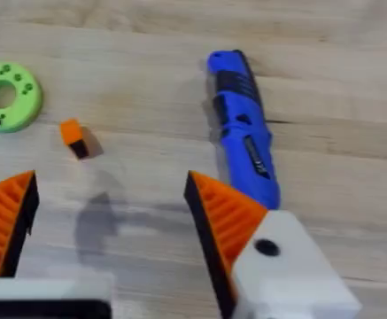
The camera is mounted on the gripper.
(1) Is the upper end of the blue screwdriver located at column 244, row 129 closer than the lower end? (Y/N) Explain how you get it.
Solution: Ends: upper column 227, row 47; lower column 261, row 210
Axis, lower to upper (right, down, forward): (-0.15, -0.97, 0.19)
Result: N
